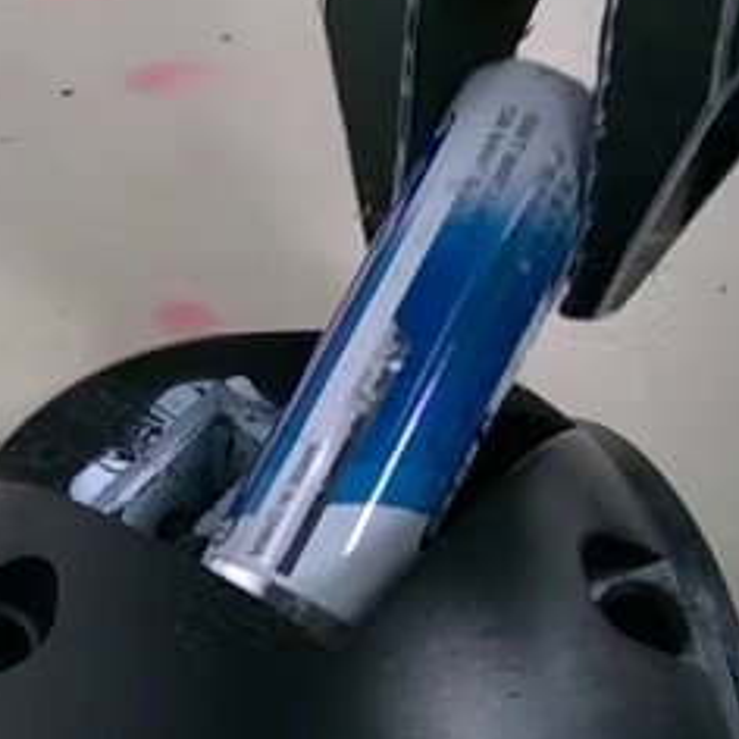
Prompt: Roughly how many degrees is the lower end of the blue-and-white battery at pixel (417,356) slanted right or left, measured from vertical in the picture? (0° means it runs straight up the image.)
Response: 28° left

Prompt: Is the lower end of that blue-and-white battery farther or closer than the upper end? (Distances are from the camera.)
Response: Closer

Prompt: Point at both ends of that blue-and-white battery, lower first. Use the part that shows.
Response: (283,608) and (566,77)

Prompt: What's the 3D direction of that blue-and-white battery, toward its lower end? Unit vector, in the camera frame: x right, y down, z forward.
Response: x=-0.45, y=0.85, z=-0.26

